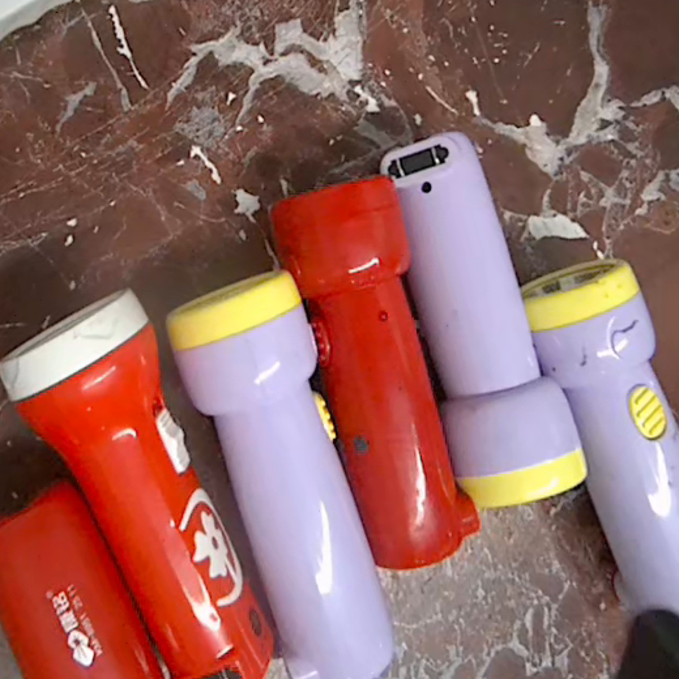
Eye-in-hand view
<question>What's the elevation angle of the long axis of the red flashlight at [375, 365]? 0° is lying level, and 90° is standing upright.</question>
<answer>5 degrees</answer>
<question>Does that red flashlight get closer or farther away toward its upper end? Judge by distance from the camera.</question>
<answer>closer</answer>
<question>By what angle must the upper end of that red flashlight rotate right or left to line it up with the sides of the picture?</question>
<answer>turn it 14 degrees right</answer>
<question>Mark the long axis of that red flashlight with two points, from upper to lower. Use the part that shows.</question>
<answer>[331, 185] and [424, 565]</answer>
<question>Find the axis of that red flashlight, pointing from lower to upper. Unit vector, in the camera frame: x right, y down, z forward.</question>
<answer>(-0.23, -0.96, -0.17)</answer>
